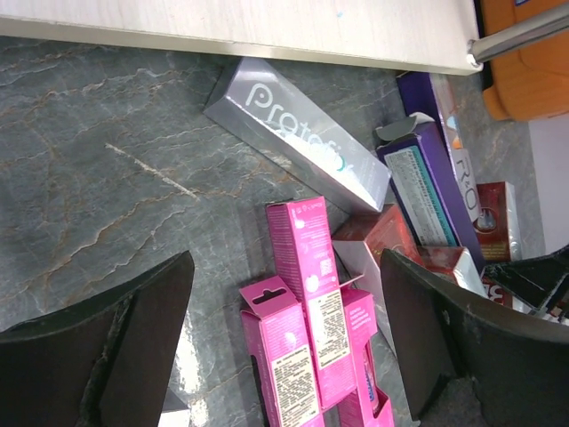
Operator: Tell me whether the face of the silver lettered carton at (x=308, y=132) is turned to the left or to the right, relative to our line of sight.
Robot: to the right
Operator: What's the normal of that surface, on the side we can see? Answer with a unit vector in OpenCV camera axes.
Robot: x=0.59, y=-0.05, z=-0.80
